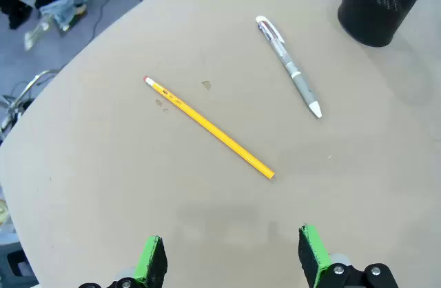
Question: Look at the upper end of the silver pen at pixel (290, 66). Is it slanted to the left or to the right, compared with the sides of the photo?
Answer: Left.

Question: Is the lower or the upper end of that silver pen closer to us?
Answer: Lower.

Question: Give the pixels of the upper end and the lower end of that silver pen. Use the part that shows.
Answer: (258, 15) and (319, 118)

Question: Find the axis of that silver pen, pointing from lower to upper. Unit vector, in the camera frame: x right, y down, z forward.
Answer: [-0.36, -0.89, 0.27]

